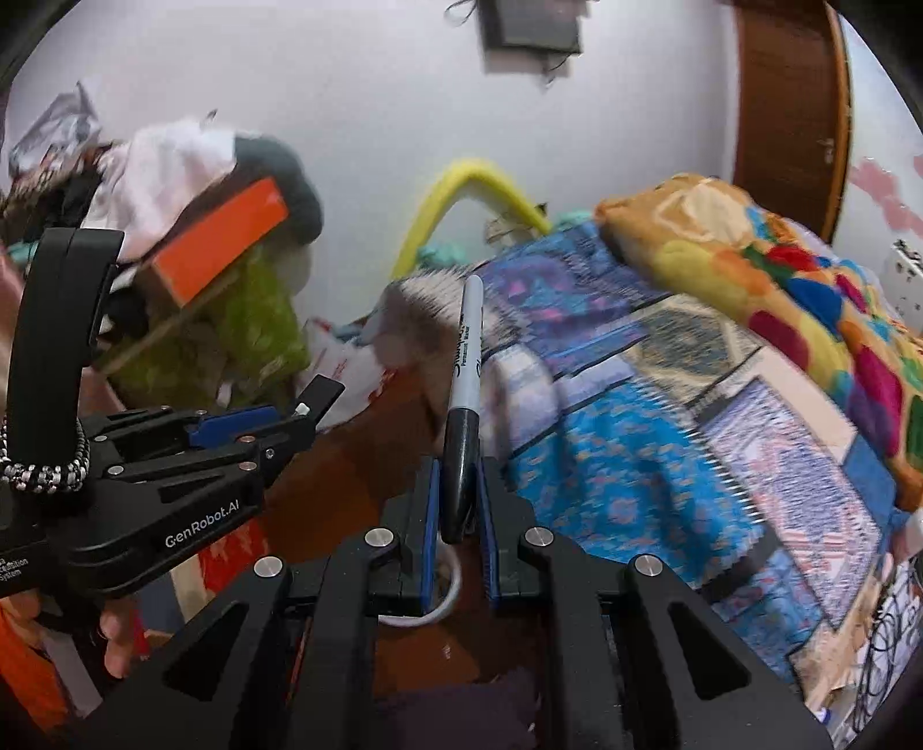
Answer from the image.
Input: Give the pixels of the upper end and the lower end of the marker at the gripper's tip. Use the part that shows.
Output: (x=474, y=275) and (x=452, y=543)
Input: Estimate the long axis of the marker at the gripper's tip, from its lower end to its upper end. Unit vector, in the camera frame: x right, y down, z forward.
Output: (0.07, -0.78, 0.62)
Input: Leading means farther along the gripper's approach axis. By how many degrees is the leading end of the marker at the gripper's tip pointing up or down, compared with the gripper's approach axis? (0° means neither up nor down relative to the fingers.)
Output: up by 38°
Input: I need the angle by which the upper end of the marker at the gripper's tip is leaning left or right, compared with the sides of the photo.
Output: right by 5°
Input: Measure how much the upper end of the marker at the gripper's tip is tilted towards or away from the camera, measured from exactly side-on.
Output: away from the camera by 39°
